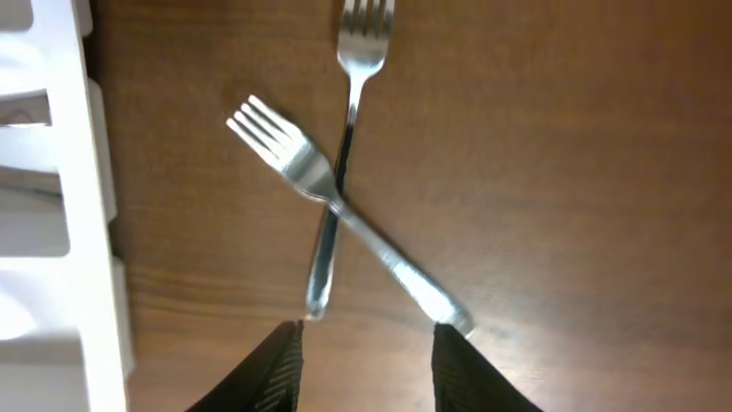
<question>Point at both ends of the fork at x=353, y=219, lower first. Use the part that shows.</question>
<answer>x=467, y=335 and x=241, y=105</answer>
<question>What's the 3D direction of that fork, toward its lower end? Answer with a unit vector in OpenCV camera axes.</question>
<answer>x=0.69, y=0.71, z=0.15</answer>
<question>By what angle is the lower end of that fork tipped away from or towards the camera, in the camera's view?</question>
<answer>11° away</answer>
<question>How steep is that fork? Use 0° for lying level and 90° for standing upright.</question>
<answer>0°</answer>
